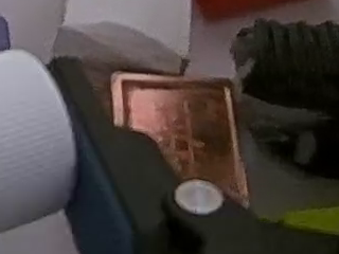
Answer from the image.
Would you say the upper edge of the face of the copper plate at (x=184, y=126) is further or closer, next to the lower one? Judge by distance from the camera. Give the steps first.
Normal (right, down, forward): (0.36, -0.37, -0.86)
Result: further

